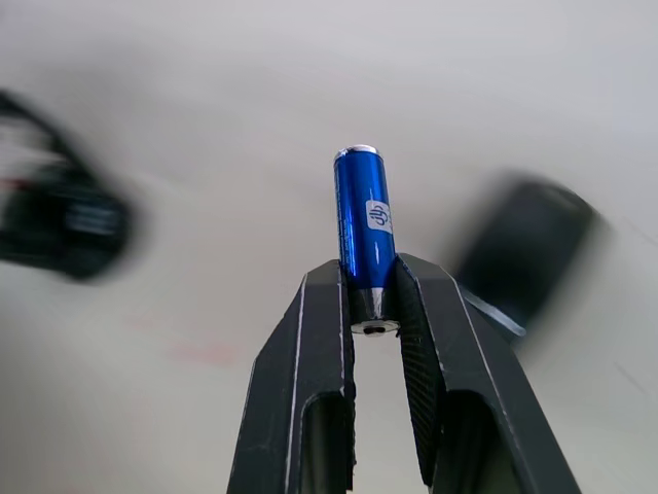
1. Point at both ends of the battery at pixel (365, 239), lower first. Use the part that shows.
(373, 334) and (357, 145)
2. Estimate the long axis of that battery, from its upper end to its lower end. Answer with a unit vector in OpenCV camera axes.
[0.03, 0.88, -0.47]
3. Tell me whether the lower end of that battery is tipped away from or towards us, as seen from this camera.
Towards.
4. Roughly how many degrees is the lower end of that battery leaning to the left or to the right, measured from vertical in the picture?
Right by 5 degrees.
